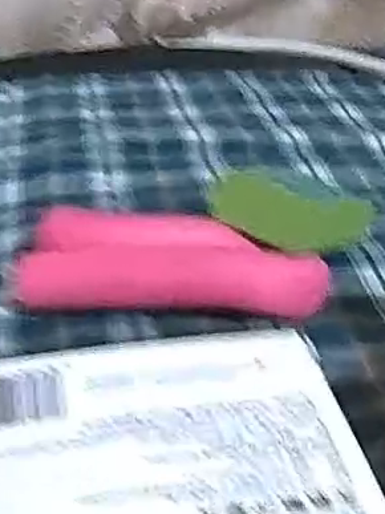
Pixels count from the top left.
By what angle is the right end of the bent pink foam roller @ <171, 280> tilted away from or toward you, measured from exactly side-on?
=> 5° away
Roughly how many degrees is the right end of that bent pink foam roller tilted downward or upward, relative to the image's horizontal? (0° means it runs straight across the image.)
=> 1° down
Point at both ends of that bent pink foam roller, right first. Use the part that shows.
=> <329, 285> and <12, 282>
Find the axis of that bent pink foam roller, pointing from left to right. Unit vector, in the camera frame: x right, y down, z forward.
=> [0.99, 0.02, 0.10]
